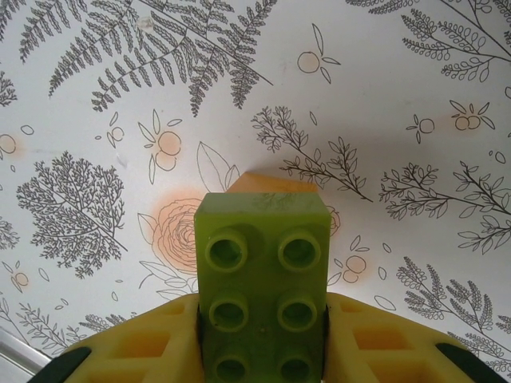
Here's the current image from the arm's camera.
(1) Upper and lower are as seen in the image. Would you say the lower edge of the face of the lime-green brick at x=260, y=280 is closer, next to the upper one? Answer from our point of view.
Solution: no
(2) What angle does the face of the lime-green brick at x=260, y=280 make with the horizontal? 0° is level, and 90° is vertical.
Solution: 9°
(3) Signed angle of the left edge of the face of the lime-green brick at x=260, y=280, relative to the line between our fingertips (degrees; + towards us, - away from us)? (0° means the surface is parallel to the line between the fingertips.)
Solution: -1
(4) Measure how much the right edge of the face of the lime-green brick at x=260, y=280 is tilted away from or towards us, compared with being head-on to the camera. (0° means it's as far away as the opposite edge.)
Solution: 0°
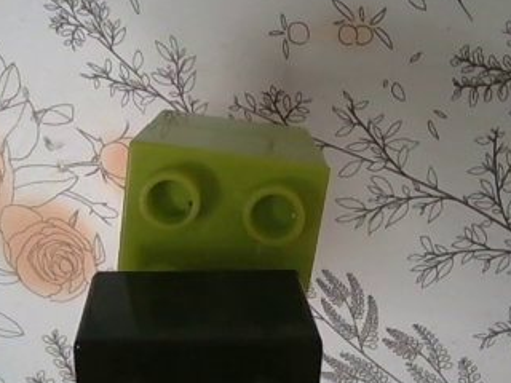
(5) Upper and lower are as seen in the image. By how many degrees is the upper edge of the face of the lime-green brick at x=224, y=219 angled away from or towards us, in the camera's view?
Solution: towards by 21°
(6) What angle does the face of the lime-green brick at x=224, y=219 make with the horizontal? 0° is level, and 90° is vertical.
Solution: 3°
